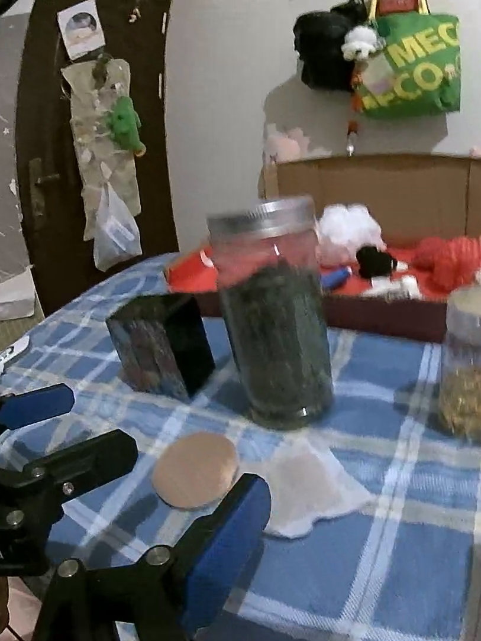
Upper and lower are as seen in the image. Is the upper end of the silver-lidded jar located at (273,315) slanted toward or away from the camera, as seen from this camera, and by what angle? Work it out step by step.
Ends: upper (256,202); lower (298,427)
Axis, lower to upper (right, down, forward): x=-0.22, y=-0.90, z=-0.38
Result: 25 deg toward

